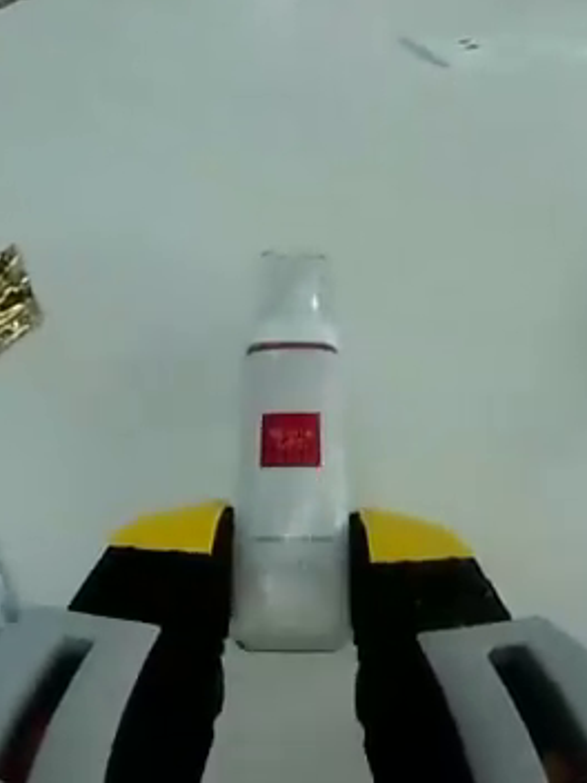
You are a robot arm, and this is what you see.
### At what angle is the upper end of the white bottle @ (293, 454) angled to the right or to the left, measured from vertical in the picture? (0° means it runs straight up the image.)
1° left

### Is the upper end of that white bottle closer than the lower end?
no

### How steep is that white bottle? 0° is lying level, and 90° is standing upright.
7°

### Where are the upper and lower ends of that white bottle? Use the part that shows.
(289, 254) and (297, 651)

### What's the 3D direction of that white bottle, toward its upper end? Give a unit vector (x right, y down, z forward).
[-0.02, -0.86, 0.51]

